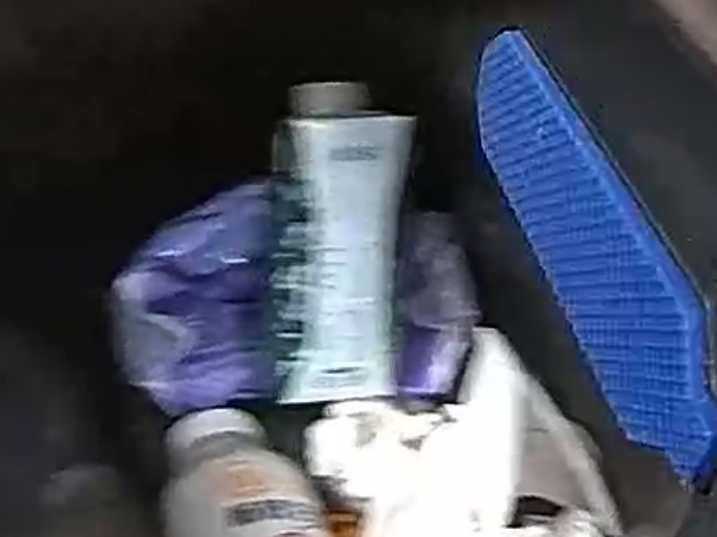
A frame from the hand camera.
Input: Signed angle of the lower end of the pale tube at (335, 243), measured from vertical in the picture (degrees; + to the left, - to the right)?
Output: 0
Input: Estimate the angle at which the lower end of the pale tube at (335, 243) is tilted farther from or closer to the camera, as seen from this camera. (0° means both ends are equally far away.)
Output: farther by 11 degrees
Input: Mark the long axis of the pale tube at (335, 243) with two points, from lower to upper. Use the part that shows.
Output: (332, 404) and (334, 82)
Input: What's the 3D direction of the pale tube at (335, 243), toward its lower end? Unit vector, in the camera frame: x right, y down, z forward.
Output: (0.01, 0.98, 0.22)
